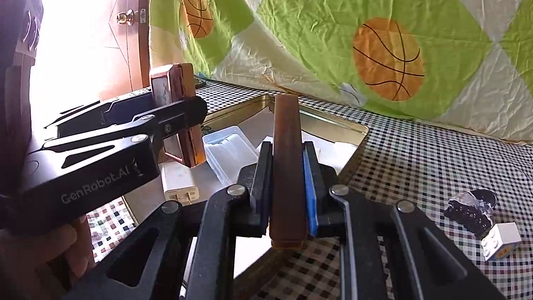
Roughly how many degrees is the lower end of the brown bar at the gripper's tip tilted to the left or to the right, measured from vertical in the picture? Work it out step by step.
Ends: lower 289,248; upper 287,94
Result: right by 1 deg
